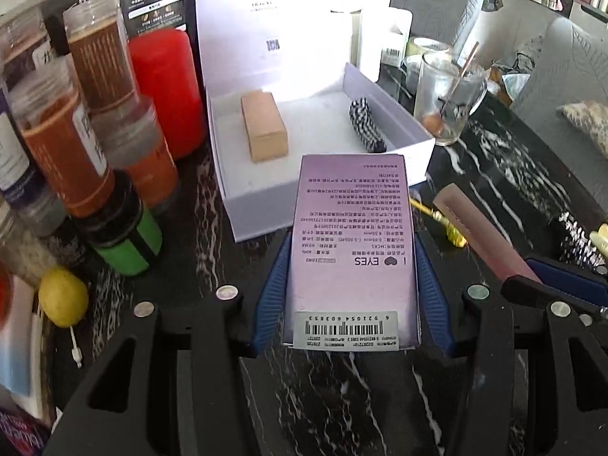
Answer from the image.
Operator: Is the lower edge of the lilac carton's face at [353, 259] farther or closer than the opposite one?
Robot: Closer.
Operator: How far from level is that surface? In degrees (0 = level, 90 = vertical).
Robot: 10 deg.
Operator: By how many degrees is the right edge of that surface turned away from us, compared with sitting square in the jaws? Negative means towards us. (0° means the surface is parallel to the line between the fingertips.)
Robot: 0
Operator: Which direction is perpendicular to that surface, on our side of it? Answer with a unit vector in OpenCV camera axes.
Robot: (-0.12, -0.43, -0.89)
